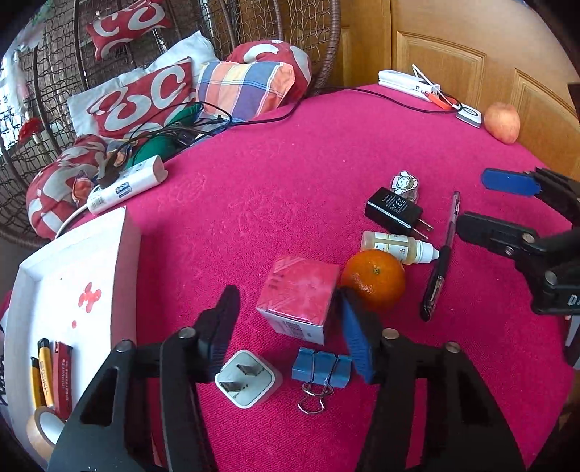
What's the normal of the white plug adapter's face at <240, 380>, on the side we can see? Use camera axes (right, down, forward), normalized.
[-0.12, -0.57, -0.81]
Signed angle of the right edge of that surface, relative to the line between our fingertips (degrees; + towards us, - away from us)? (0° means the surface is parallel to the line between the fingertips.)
8
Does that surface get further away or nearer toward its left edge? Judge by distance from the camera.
further away
